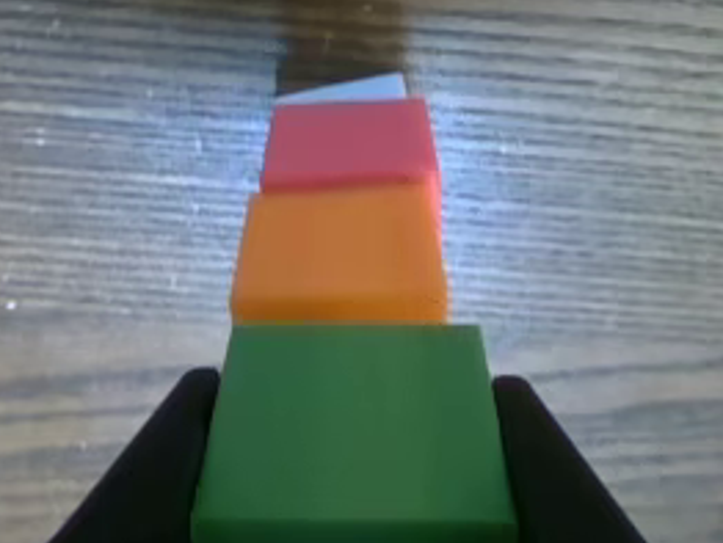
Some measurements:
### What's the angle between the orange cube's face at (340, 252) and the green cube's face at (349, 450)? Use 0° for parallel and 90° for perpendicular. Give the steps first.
Normal (right, down, forward): x=-0.04, y=-0.79, z=-0.61
Other normal: x=-0.02, y=-0.82, z=-0.58
Result: 3 deg

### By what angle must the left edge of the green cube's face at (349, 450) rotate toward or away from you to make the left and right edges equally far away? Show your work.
Normal (right, down, forward): x=-0.02, y=-0.82, z=-0.58
Result: Turn it 2 deg toward me

